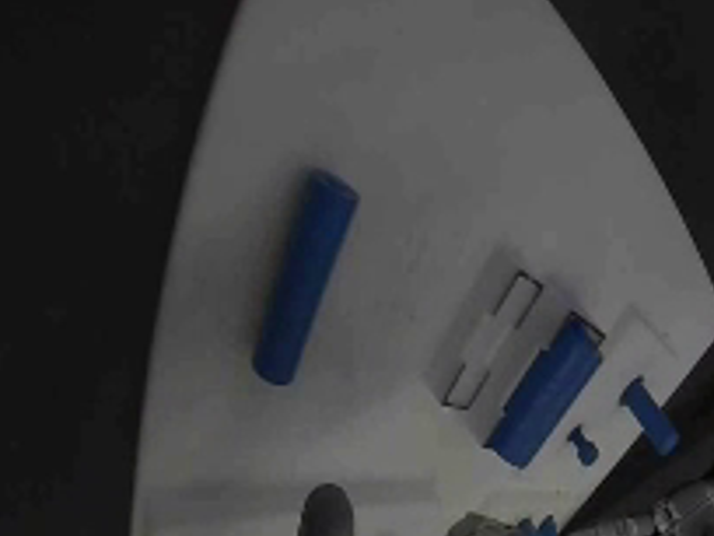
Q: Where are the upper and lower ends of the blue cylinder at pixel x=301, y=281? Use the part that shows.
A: x=339, y=179 and x=269, y=382
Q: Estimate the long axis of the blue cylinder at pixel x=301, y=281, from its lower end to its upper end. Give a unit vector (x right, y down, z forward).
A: [0.42, -0.89, -0.18]
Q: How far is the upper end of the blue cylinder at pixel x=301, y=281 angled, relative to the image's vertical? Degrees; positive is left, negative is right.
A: -19
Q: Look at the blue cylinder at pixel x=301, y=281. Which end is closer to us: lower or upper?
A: Upper
